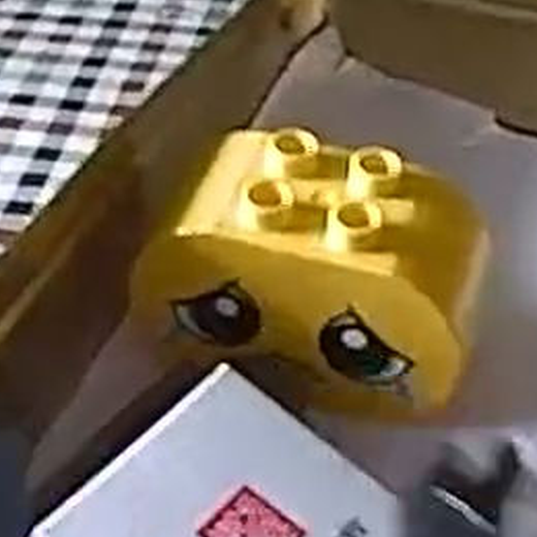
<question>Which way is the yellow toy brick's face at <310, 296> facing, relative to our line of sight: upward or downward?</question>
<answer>Downward</answer>
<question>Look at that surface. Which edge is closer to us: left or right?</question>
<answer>The right edge</answer>
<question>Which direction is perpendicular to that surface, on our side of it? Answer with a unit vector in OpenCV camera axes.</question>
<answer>[-0.29, 0.55, -0.78]</answer>
